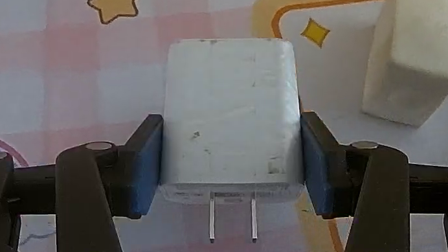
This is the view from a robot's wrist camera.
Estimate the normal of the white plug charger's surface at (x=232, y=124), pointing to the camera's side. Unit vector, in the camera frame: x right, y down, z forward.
(-0.08, -0.41, -0.91)
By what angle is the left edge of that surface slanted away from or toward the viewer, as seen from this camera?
Away from the viewer by 4 degrees.
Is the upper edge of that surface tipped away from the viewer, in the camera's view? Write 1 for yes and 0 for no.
1
